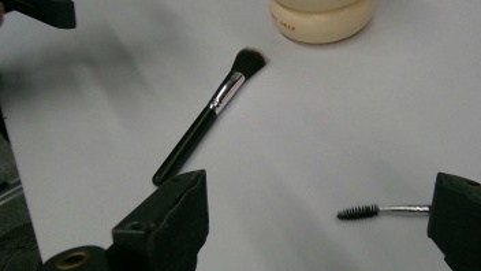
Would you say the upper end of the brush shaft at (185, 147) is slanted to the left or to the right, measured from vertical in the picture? Right.
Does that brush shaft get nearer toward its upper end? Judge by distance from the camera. Nope.
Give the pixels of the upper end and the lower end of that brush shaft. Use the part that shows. (212, 111) and (157, 184)
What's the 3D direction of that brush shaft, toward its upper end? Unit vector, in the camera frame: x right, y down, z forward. x=0.52, y=-0.77, z=0.37
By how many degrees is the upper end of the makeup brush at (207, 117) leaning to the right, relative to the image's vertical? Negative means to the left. 36
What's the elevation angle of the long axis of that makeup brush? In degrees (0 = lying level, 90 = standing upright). 0 deg.
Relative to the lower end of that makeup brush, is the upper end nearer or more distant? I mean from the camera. More distant.
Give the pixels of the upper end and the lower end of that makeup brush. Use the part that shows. (256, 50) and (157, 185)
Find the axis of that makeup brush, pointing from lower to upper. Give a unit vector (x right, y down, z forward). x=0.49, y=-0.76, z=0.42
